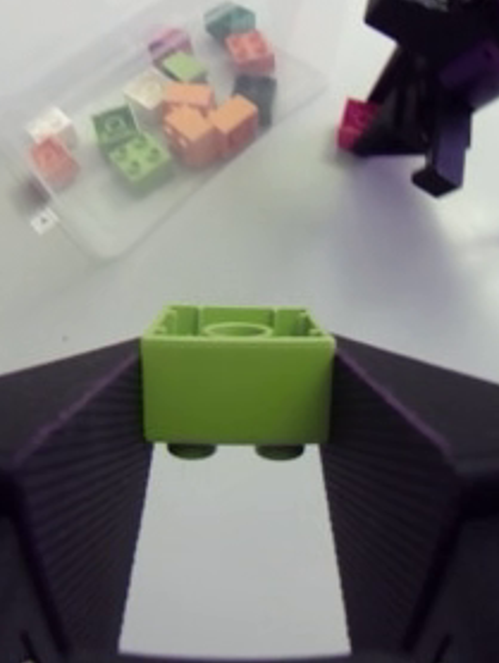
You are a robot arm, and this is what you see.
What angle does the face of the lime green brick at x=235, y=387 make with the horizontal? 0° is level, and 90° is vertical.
36 degrees
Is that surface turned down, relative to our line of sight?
yes
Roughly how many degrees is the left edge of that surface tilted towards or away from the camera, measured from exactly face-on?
0 degrees
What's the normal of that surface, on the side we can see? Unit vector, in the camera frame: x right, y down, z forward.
(0.03, 0.26, -0.96)
